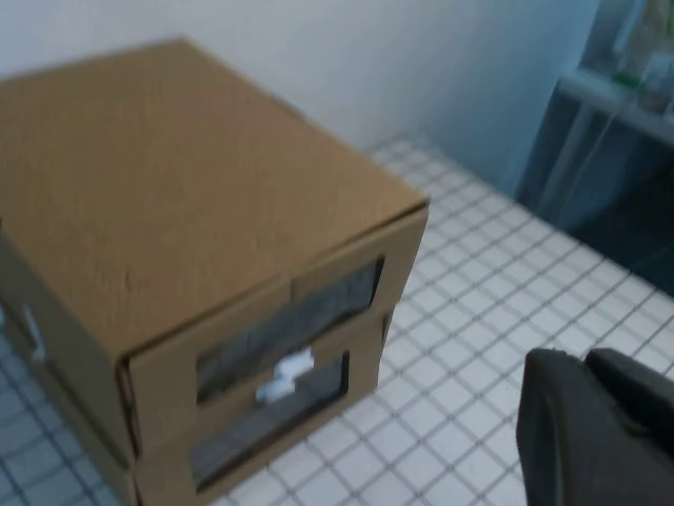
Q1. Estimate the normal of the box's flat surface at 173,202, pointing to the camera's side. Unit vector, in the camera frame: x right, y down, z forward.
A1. [0.10, -0.74, -0.67]

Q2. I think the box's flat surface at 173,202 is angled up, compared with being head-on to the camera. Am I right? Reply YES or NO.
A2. YES

